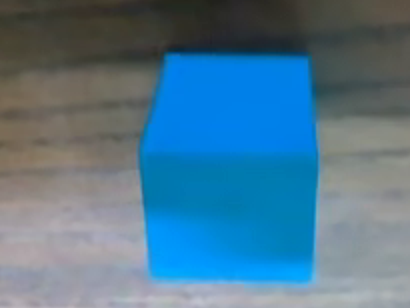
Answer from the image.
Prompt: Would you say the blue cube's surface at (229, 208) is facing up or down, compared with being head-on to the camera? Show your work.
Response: Normal (right, down, forward): x=-0.10, y=0.60, z=-0.79
Result: down

